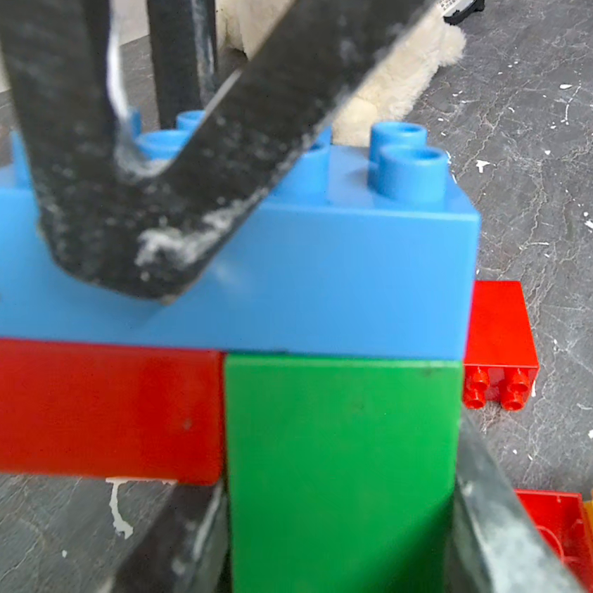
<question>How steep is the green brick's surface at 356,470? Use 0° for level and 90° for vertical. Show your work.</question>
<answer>Normal (right, down, forward): (-0.04, 0.43, -0.90)
Up: (-0.16, -0.55, -0.82)
Result: 59 deg</answer>
